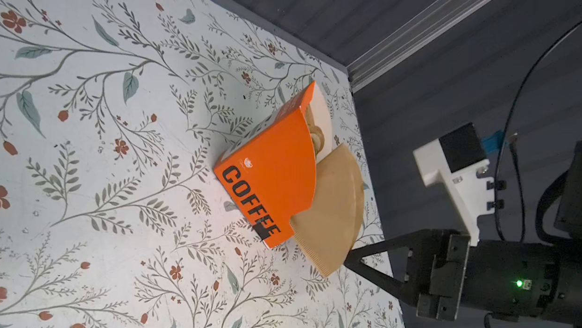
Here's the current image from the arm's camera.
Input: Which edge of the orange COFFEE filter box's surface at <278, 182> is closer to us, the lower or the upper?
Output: the upper edge
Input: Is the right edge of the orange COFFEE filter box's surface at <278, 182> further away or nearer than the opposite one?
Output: nearer
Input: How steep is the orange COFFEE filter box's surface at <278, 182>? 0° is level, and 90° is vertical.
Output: 88°
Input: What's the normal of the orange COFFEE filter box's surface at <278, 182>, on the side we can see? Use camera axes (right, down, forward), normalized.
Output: x=-0.28, y=0.48, z=-0.83
